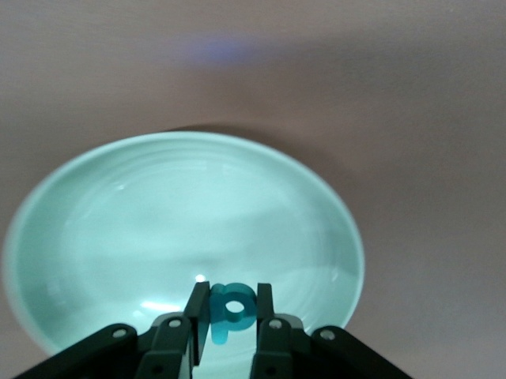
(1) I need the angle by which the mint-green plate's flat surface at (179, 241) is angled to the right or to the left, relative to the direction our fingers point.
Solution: right by 4°
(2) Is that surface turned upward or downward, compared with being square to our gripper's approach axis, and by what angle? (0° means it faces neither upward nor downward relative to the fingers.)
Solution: down by 21°
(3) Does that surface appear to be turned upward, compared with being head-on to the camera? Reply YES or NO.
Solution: NO
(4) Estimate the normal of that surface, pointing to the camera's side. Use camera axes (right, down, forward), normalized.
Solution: x=0.08, y=0.45, z=-0.89
